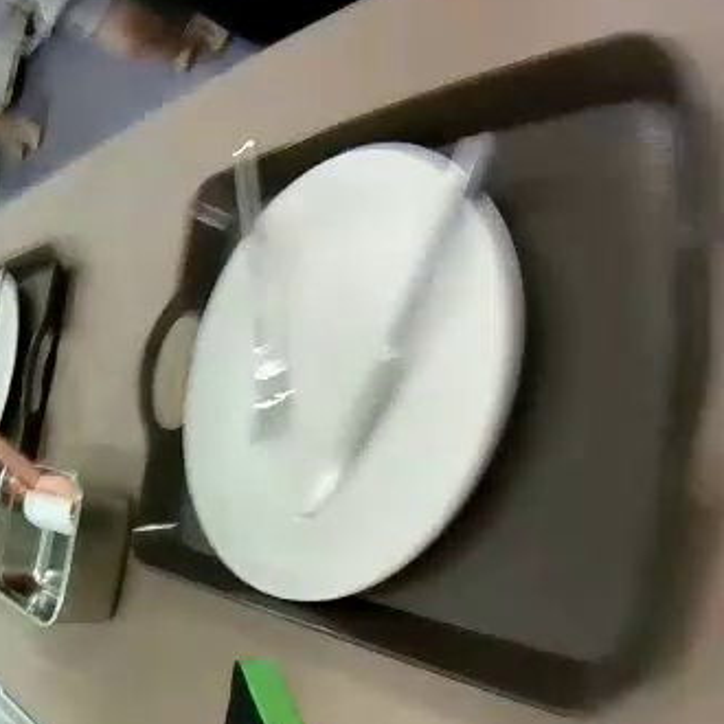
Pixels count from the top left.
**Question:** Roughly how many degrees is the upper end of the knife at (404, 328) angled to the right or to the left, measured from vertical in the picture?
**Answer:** 24 deg right

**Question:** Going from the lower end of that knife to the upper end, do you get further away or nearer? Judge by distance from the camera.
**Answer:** nearer

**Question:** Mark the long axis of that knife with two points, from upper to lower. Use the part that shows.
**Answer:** (483, 131) and (312, 520)

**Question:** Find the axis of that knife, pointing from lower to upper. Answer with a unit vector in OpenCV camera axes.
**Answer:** [0.41, -0.88, -0.25]

